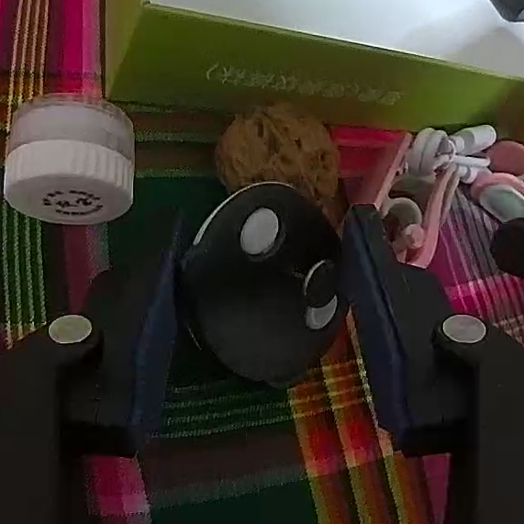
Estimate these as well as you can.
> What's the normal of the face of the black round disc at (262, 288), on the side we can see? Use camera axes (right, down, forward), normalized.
x=0.47, y=0.18, z=-0.87
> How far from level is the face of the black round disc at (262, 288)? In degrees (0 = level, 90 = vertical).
29 deg.
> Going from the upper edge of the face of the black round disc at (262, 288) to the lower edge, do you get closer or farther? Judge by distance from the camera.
Farther.
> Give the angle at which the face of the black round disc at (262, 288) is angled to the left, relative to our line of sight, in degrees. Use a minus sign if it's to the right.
-28
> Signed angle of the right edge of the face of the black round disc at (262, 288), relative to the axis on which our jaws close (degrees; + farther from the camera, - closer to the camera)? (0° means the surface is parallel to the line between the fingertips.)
27
